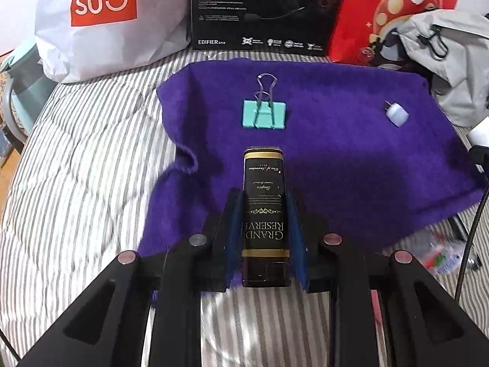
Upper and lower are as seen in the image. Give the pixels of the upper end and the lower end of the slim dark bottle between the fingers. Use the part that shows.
(265, 147) and (266, 287)
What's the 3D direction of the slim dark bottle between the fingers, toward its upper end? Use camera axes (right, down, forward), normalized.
x=0.03, y=-0.92, z=0.38
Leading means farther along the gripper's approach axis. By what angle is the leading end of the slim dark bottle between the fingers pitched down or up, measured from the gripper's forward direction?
40° up
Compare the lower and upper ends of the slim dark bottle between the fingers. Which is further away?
the upper end
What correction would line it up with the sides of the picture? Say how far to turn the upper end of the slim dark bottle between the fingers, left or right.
turn it 1° right
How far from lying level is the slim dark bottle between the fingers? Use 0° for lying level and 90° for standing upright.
5°
